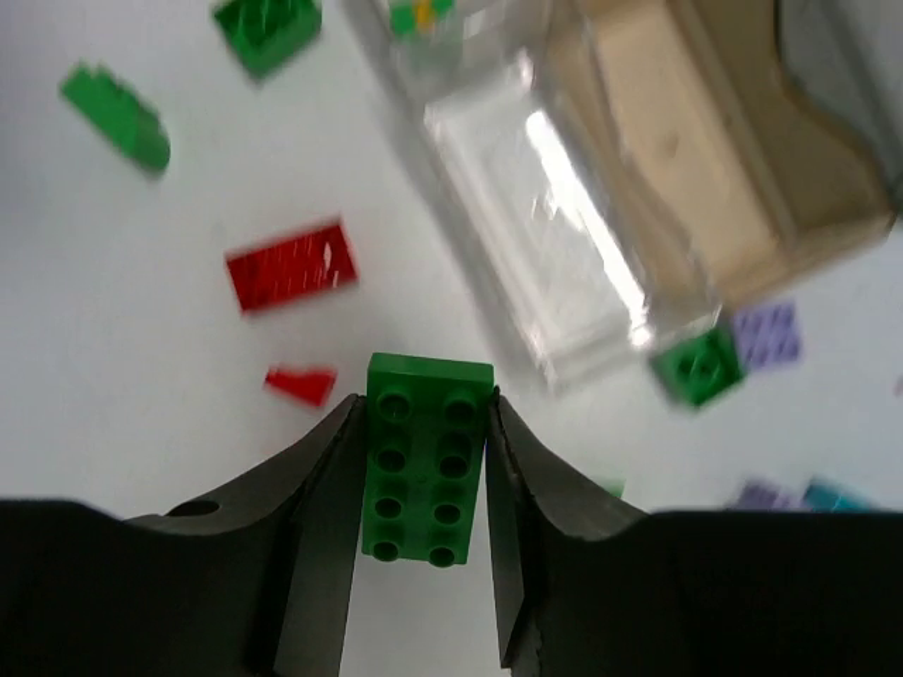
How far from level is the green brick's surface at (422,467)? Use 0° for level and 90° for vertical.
22°.
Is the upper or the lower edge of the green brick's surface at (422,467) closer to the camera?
The upper edge.
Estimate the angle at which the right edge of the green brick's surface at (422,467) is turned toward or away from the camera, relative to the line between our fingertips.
0°.
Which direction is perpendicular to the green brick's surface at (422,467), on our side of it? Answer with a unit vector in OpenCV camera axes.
(-0.01, 0.42, -0.91)
